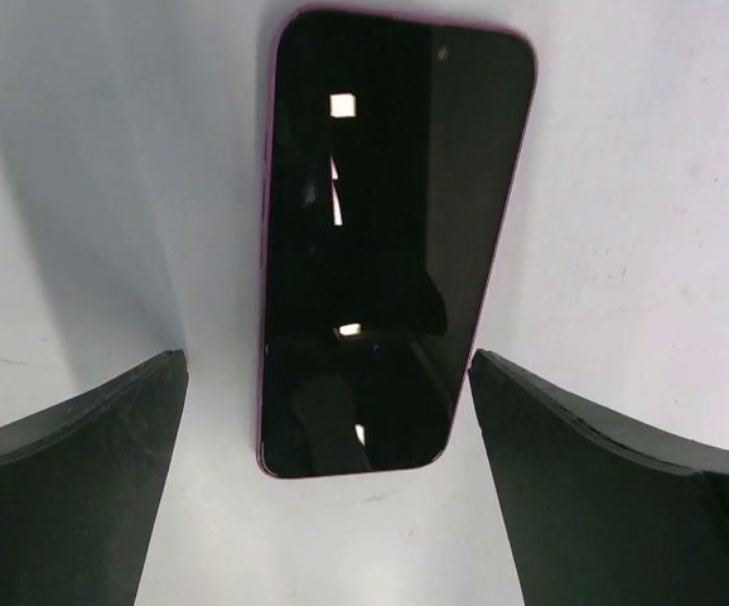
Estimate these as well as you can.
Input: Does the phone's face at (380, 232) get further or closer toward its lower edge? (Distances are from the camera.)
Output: Further
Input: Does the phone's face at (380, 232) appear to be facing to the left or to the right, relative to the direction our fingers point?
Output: Right
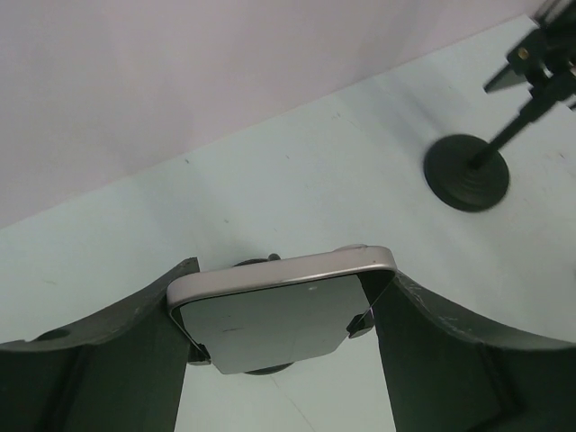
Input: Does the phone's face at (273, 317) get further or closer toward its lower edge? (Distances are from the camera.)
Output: Further
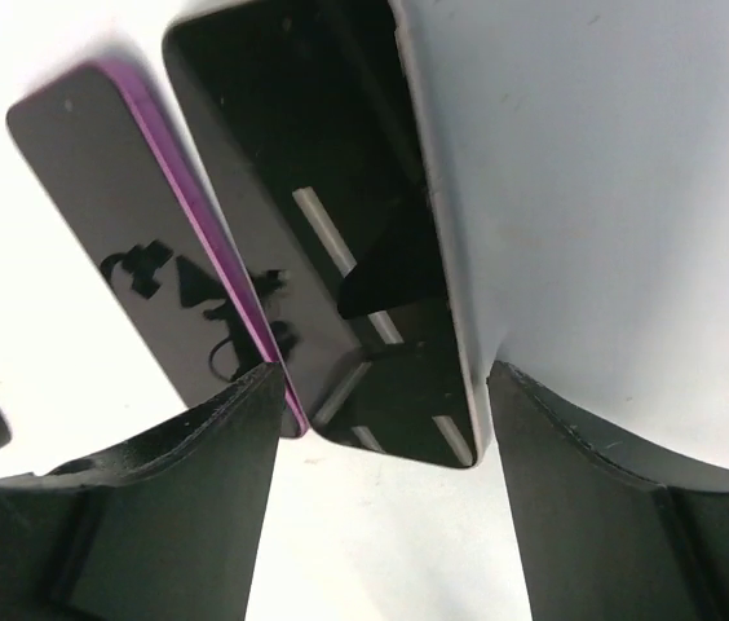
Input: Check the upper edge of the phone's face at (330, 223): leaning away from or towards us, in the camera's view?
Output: Towards
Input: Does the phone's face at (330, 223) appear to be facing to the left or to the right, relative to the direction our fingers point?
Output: Left
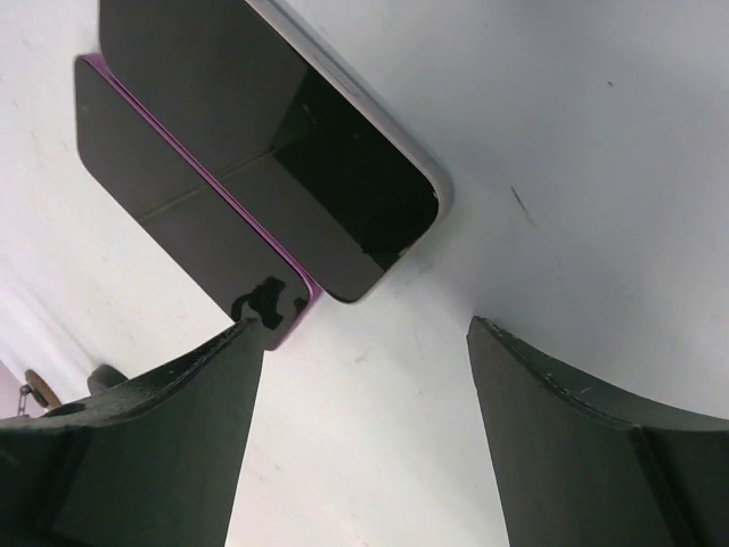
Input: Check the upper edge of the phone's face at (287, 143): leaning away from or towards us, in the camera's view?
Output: Towards
